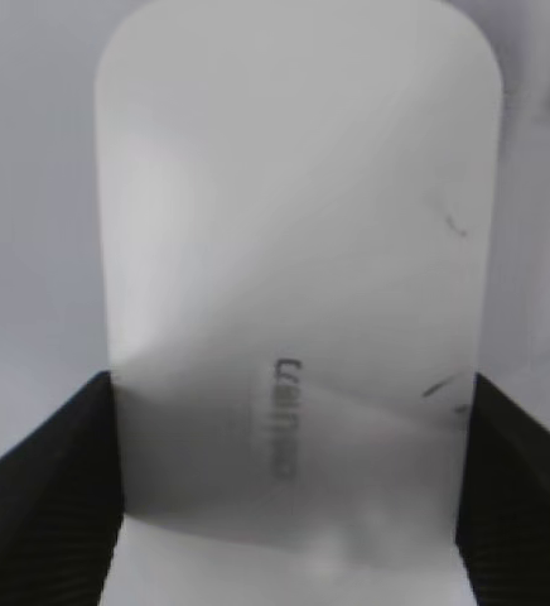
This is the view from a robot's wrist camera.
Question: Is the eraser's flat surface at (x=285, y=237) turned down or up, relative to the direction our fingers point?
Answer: Up

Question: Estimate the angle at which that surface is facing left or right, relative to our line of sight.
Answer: Left by 6 deg

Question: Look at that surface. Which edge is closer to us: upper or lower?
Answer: Upper

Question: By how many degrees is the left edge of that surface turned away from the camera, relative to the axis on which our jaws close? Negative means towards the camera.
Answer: 7

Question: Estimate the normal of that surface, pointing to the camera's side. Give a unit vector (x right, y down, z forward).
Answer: [-0.11, 0.30, -0.95]

